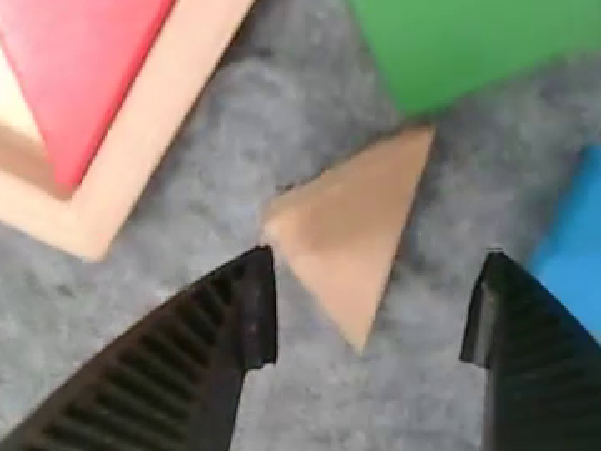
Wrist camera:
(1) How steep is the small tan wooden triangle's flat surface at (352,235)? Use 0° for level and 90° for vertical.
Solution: 5°
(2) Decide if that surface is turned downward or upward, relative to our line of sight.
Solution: down
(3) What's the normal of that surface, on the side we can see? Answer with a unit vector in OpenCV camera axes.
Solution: x=0.00, y=0.48, z=-0.88
